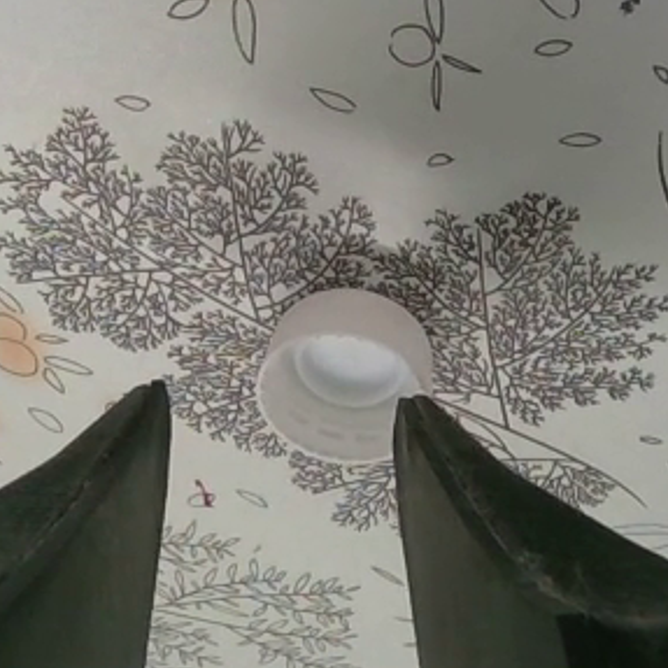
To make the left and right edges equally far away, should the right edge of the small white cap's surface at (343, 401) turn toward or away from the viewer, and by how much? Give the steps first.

Normal (right, down, forward): (-0.02, 0.17, -0.99)
Result: 0 degrees

